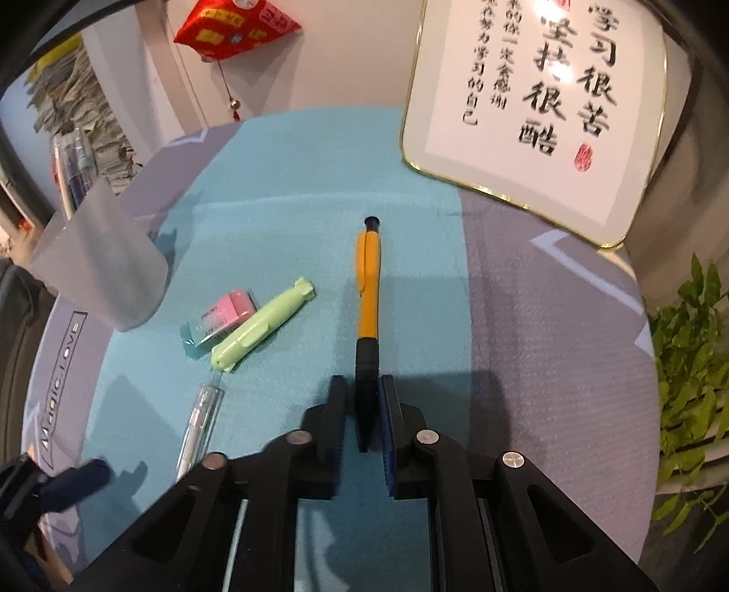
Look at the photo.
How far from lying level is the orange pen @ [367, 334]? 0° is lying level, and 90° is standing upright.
1 deg
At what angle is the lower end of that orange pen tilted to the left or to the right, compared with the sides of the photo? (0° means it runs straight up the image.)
1 deg to the left
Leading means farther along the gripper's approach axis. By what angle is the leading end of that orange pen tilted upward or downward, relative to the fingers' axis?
48 deg upward
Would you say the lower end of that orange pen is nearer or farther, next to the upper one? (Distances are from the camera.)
Nearer
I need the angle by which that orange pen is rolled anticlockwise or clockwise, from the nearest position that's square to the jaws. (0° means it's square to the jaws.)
1 deg clockwise
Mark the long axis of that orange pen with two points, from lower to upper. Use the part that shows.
[366, 451] and [369, 216]
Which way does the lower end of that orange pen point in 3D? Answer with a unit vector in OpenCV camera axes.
[-0.02, 0.86, -0.51]
